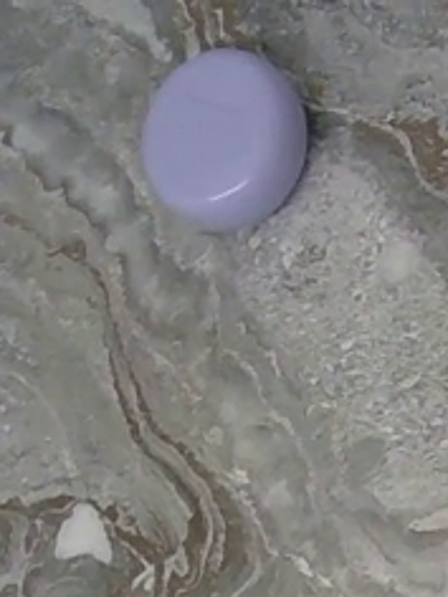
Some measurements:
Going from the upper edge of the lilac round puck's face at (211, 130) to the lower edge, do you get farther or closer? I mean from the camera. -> closer
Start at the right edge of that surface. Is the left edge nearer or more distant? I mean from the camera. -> more distant
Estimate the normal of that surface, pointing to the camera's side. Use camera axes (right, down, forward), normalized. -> x=-0.56, y=-0.29, z=-0.78
